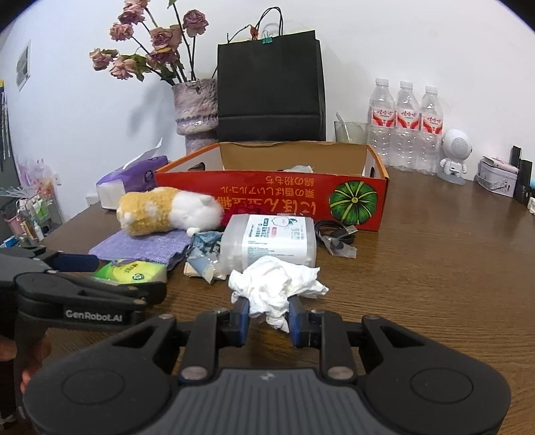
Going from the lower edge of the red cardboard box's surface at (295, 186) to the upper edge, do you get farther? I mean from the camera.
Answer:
nope
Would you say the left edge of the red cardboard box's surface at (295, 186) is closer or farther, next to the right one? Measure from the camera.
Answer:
farther
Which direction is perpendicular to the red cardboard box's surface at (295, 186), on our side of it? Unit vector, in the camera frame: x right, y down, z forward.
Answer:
[-0.28, 0.47, -0.83]
